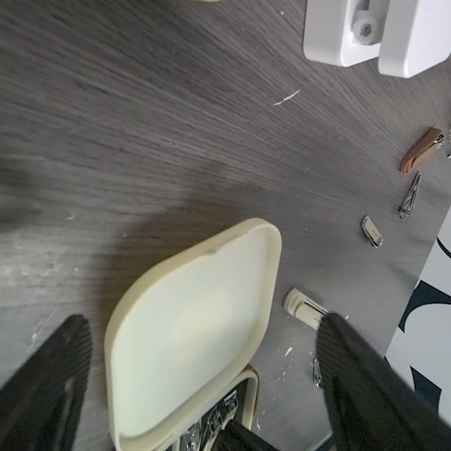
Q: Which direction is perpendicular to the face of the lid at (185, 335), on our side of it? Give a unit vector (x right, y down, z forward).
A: x=0.70, y=0.46, z=-0.55
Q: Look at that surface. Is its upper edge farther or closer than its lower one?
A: Closer.
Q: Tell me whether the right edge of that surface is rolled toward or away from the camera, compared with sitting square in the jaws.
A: Away from the camera.
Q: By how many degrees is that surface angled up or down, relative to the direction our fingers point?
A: 2° up.
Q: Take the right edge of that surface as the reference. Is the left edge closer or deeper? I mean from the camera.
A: Closer.
